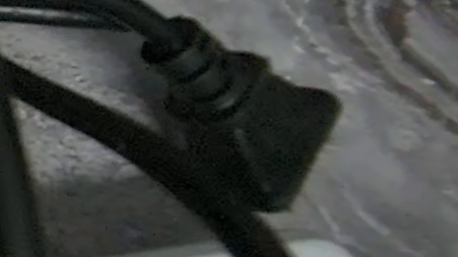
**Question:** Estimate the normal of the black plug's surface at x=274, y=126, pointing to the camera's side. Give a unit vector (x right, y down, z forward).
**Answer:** [0.73, 0.03, -0.69]

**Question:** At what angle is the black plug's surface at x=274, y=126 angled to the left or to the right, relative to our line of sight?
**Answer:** 49° to the right.

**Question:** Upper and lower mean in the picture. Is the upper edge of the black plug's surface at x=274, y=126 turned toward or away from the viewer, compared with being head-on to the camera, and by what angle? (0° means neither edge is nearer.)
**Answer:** 3° toward the viewer.

